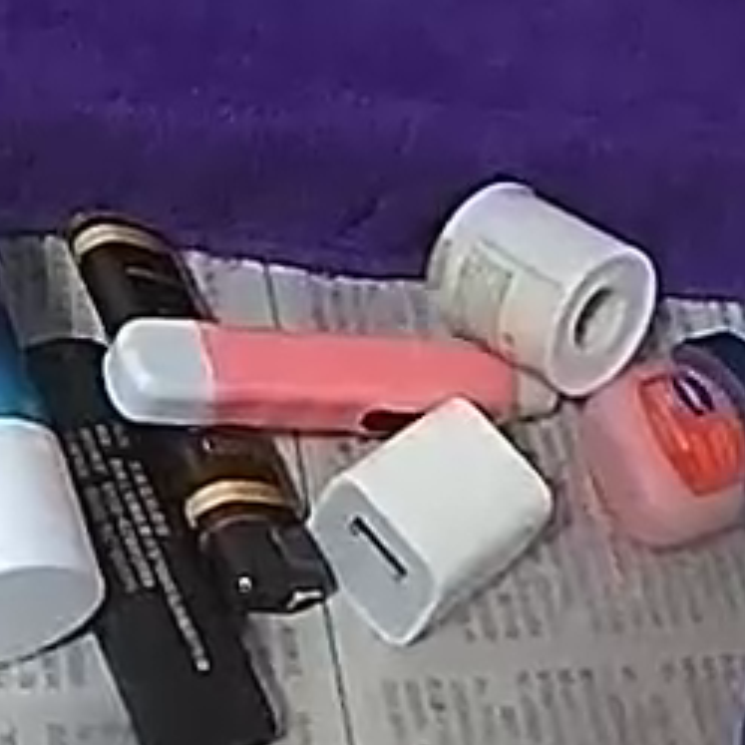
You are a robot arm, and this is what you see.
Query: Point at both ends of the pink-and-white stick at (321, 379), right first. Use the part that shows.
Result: (534, 376) and (108, 379)
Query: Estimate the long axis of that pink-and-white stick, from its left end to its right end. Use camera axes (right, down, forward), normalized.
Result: x=0.84, y=0.00, z=0.54
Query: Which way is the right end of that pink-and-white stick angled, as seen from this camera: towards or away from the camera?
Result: Away.
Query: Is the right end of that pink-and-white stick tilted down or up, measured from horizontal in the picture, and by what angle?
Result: Up by 1°.
